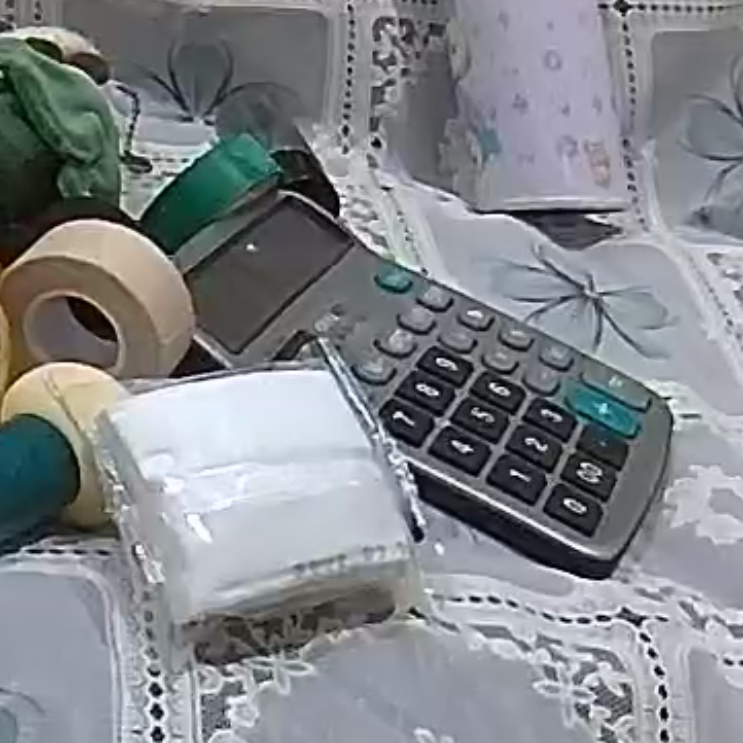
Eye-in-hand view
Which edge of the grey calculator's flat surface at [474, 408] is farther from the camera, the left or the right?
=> The right edge.
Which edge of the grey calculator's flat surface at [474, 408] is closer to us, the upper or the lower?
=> The lower edge.
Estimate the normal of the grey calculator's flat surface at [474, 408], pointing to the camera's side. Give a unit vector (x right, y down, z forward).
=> [0.31, -0.83, -0.47]
